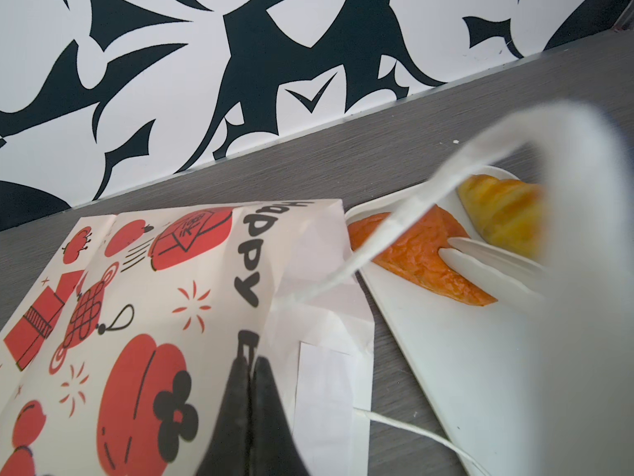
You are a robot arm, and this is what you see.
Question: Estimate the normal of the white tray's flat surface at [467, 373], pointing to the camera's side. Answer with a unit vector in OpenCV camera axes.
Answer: x=0.04, y=-0.53, z=-0.85

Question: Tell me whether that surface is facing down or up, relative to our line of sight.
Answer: Up.

